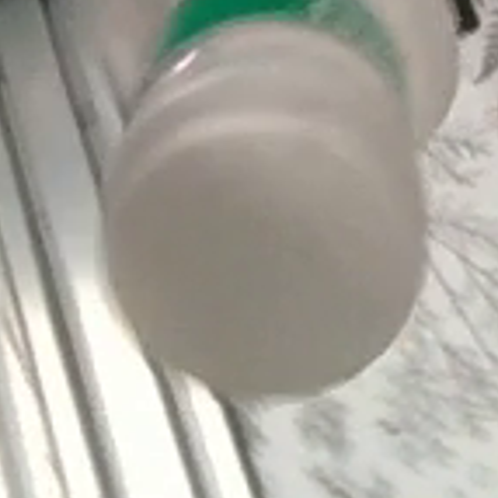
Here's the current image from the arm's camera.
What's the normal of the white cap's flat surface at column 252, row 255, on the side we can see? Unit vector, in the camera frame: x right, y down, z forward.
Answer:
[-0.09, 0.46, -0.88]
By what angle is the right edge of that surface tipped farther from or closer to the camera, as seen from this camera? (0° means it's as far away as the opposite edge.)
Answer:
Closer by 6°.
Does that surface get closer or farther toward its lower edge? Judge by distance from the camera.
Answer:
Farther.
